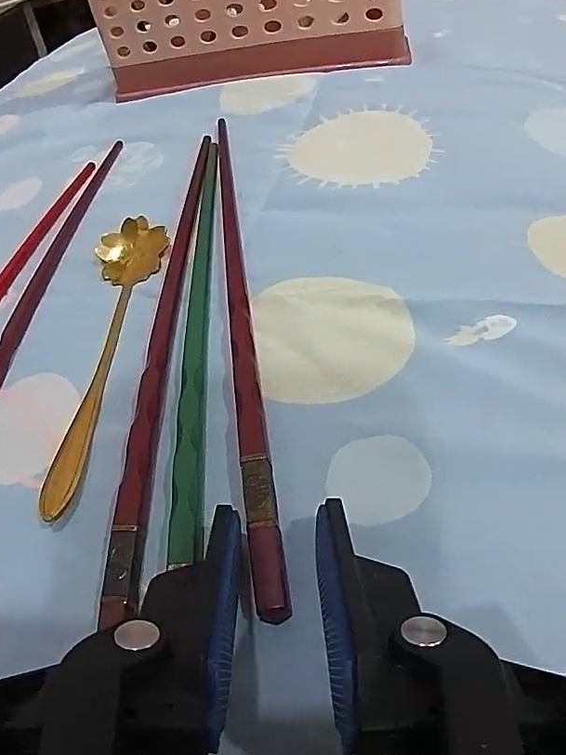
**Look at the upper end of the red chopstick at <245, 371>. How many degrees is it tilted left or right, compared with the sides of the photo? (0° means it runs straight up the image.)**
left by 6 deg

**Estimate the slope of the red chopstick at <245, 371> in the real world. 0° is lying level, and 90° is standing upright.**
0 deg

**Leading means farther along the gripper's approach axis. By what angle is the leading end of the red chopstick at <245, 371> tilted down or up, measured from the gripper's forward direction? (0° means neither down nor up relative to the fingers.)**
up by 35 deg

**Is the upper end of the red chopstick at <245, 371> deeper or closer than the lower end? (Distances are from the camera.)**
deeper

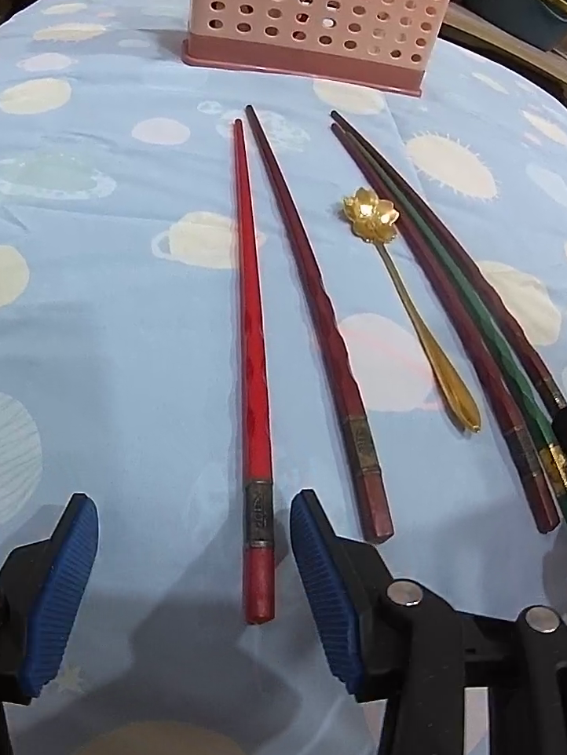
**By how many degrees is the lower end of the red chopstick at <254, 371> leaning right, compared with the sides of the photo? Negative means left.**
3

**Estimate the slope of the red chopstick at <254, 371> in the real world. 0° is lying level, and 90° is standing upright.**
0 deg

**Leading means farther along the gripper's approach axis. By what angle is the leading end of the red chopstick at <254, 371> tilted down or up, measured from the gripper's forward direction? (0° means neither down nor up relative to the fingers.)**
up by 42 deg

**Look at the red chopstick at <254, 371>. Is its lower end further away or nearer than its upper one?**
nearer

